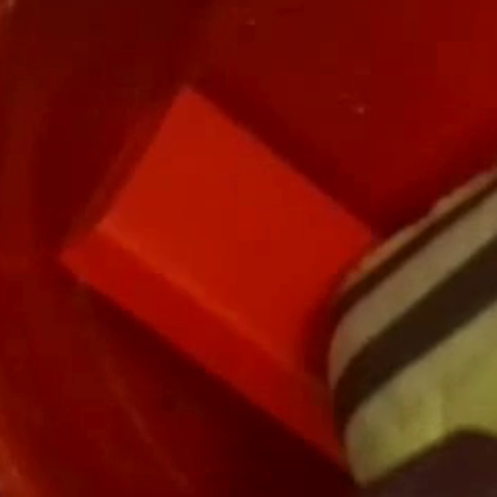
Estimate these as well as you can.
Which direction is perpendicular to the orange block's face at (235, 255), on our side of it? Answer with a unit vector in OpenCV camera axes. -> (0.45, -0.42, -0.79)
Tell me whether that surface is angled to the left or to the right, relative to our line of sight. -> To the right
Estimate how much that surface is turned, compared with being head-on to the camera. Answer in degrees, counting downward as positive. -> -28
